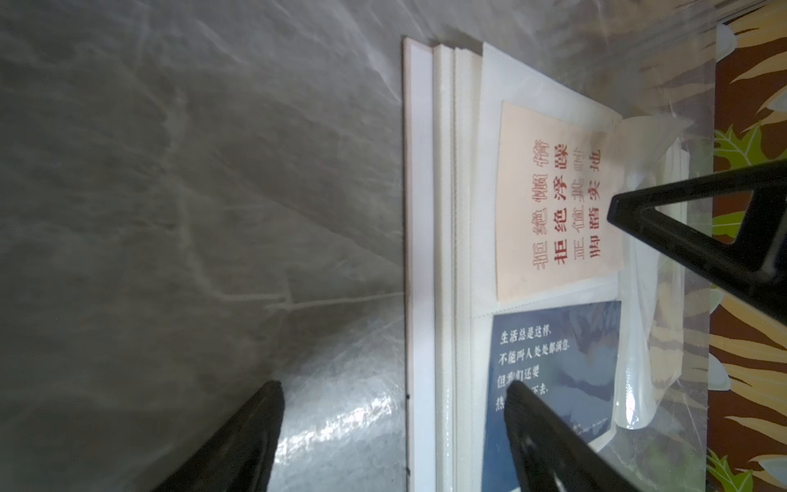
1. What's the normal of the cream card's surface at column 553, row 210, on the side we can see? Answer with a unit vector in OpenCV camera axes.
x=0.47, y=0.01, z=-0.88
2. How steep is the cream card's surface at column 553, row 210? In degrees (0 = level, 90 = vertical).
4°.
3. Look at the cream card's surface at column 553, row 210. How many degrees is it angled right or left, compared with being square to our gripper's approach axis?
30° right.
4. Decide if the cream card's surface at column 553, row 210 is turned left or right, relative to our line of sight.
Right.
